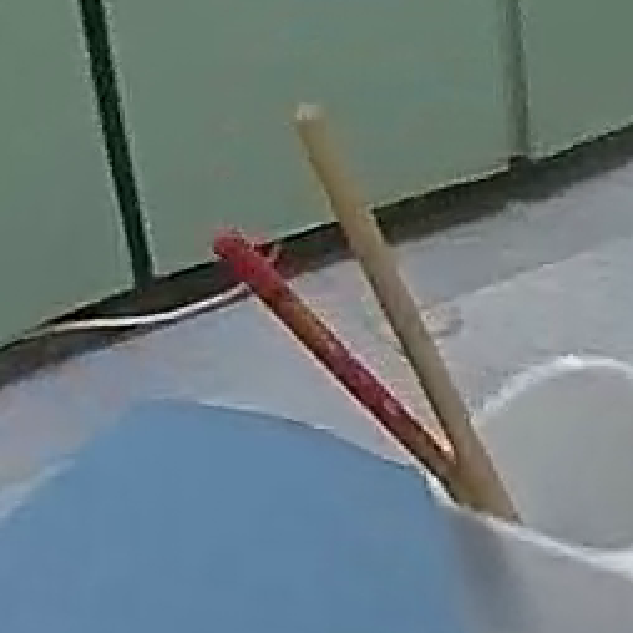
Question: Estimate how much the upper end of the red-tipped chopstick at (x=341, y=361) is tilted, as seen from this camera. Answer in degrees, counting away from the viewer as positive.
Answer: -34

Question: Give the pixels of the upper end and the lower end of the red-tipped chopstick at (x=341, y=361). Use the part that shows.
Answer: (x=218, y=232) and (x=466, y=490)

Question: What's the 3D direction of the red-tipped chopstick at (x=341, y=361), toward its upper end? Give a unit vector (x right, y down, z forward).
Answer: [-0.59, -0.61, -0.52]

